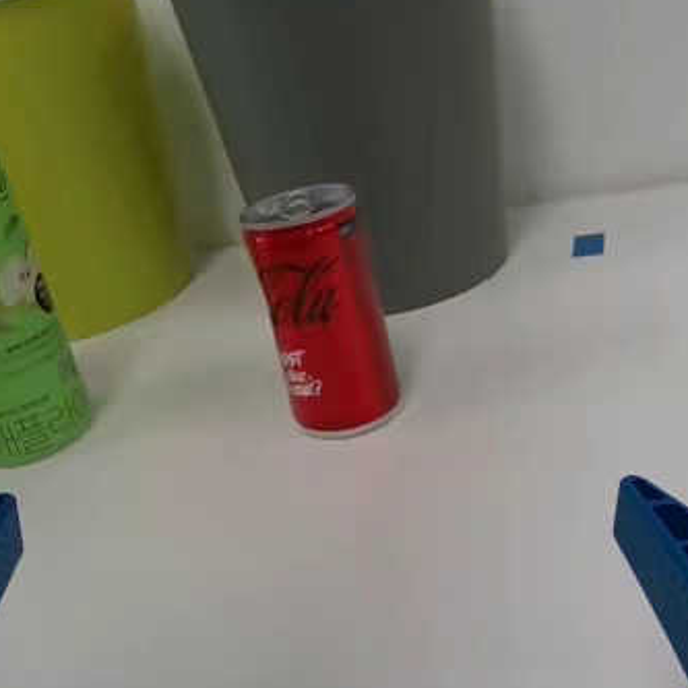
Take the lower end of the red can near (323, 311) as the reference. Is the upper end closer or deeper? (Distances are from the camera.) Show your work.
Ends: upper (291, 190); lower (356, 433)
Axis, lower to upper (right, down, forward): x=-0.23, y=-0.87, z=-0.44
Result: closer
